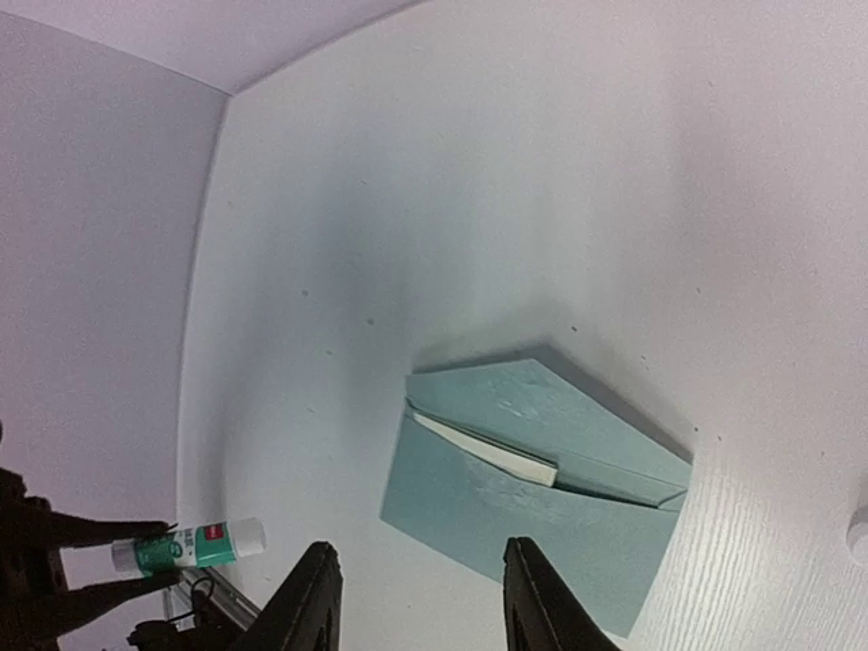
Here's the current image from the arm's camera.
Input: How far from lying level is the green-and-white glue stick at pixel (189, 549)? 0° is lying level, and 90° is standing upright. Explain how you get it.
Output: Ends: left (113, 562); right (265, 533)
Axis, right to left (right, down, forward): x=-0.89, y=0.16, z=-0.43
Up: x=-0.59, y=-0.10, z=-0.80
Result: 58 deg.
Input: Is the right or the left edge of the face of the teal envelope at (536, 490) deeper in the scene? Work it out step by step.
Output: Normal (right, down, forward): x=-0.58, y=-0.11, z=-0.81
Result: Left.
